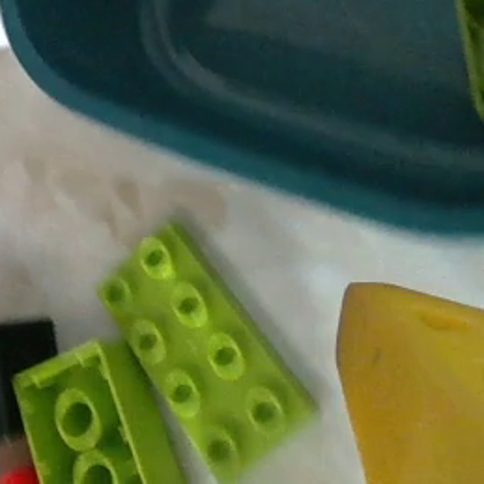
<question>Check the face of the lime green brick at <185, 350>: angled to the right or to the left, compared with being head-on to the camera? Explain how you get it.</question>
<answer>Normal (right, down, forward): [-0.31, -0.05, -0.95]
Result: Left.</answer>
